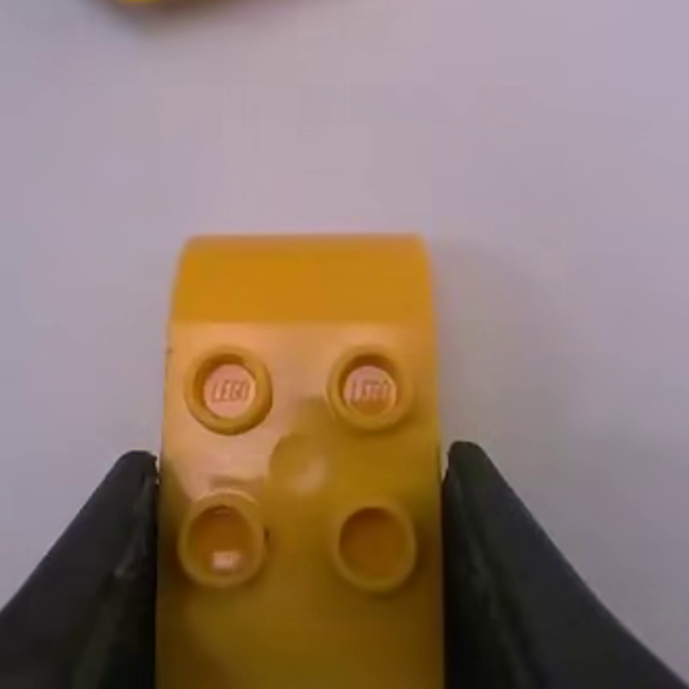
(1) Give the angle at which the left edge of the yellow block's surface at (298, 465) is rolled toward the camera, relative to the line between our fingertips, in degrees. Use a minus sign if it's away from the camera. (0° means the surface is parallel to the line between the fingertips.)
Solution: -2
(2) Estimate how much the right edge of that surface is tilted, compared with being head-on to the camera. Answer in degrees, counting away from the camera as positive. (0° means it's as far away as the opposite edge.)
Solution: -3
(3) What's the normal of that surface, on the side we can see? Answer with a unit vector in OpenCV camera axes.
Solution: [0.00, -0.13, -0.99]
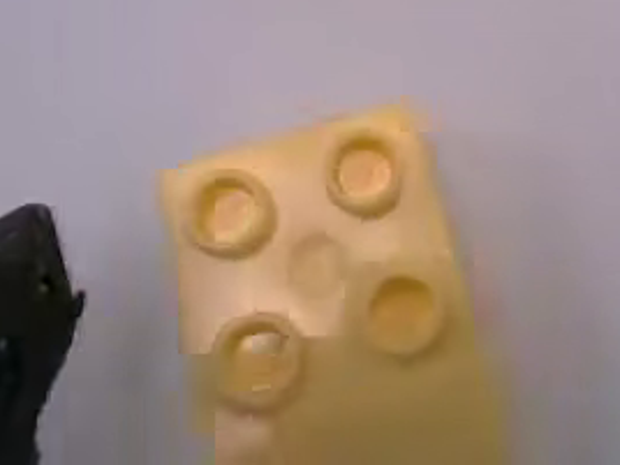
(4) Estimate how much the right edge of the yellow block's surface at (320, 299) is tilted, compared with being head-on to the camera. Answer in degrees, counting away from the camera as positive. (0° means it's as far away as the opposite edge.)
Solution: -1
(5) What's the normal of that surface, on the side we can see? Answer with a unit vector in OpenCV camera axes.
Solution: [-0.03, -0.06, -1.00]
